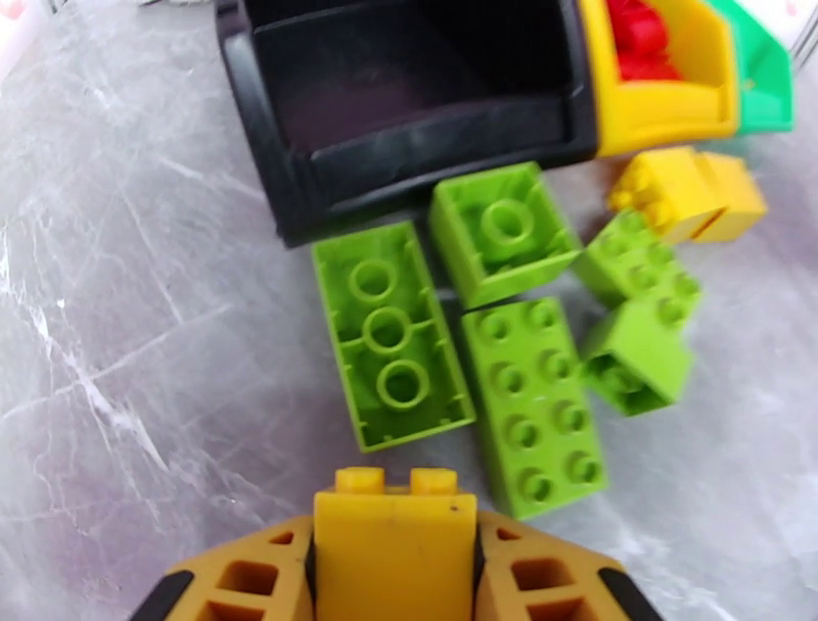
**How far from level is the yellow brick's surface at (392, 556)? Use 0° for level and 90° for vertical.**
7 degrees.

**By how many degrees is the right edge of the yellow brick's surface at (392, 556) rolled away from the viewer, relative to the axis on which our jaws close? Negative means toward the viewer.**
-5

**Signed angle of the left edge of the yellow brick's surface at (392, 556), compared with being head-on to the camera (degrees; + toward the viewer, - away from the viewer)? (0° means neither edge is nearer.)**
-5

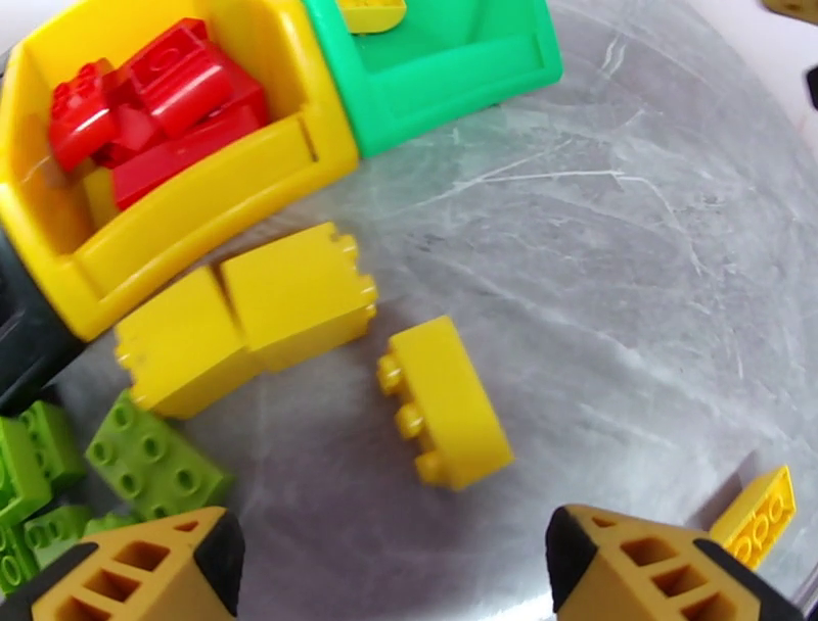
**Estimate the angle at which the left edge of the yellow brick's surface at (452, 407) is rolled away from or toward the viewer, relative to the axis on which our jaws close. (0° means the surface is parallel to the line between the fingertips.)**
Toward by 3 degrees.

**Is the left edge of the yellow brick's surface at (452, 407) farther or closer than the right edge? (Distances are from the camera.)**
Closer.

